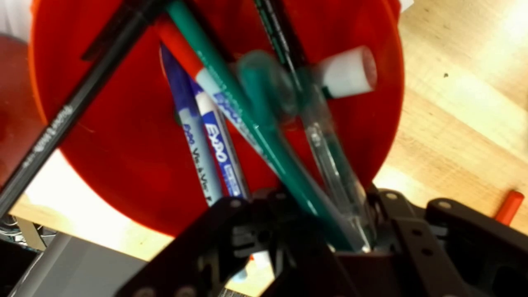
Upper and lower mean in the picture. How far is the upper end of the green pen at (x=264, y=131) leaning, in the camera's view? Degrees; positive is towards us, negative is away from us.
2
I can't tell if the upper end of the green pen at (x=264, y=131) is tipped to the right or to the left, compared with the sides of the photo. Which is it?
left
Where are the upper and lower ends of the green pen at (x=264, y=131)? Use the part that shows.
(x=170, y=3) and (x=353, y=254)
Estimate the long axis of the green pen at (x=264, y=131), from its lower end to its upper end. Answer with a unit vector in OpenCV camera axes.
(-0.59, -0.81, -0.07)
